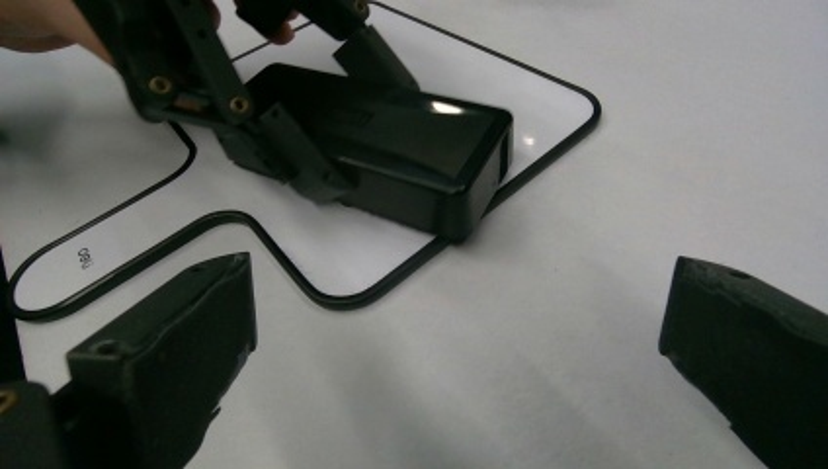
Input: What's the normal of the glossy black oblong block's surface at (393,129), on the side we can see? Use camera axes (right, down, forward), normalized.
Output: (-0.14, -0.58, -0.80)
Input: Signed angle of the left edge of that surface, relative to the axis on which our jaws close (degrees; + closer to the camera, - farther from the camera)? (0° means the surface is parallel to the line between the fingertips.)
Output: -9
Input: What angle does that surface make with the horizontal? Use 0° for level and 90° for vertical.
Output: 2°
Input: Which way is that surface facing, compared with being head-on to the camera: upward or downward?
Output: up
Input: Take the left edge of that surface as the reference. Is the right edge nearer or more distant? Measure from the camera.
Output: nearer
